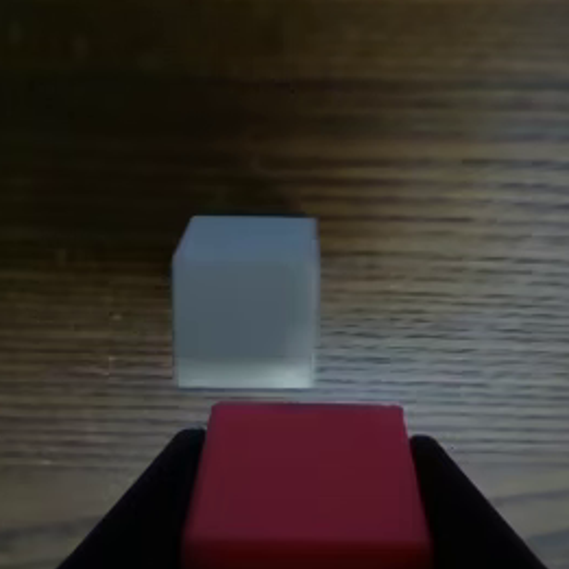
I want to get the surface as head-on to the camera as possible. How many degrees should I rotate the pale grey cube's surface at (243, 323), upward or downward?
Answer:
turn it 18° up
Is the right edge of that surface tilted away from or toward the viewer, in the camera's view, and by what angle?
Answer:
3° toward
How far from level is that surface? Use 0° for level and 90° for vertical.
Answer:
6°
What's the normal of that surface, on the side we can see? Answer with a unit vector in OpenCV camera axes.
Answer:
(0.01, 0.25, -0.97)
